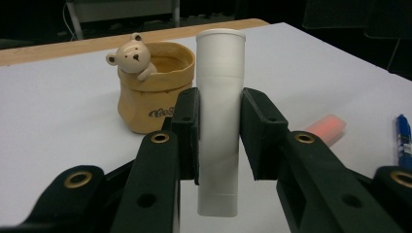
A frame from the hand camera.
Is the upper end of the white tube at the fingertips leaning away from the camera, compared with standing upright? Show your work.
Ends: upper (221, 28); lower (217, 216)
Axis, lower to upper (right, down, forward): (0.01, -1.00, -0.06)
Up: (0.11, -0.73, -0.68)
Result: Yep

